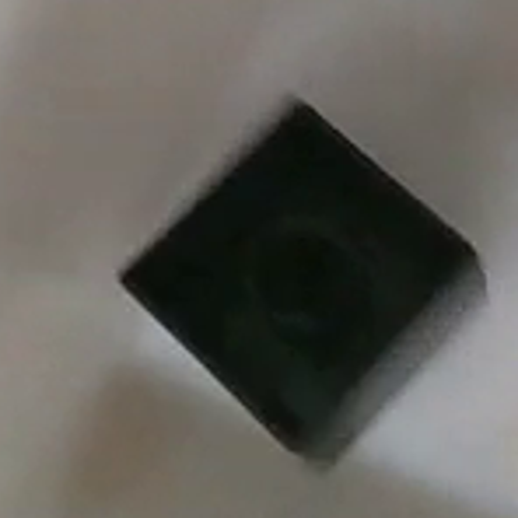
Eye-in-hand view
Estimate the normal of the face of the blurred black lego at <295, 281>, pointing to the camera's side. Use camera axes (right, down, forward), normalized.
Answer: [-0.17, -0.01, -0.99]
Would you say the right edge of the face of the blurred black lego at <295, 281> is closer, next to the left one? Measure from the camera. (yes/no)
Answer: Yes.
